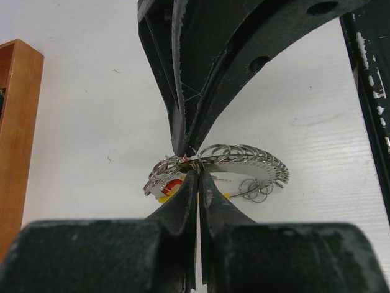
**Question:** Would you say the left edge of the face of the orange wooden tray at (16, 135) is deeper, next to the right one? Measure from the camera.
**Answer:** No.

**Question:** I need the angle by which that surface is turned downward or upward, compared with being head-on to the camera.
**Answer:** 13 degrees up.

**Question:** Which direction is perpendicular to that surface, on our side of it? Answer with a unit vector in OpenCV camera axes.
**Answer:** [0.95, -0.17, -0.27]

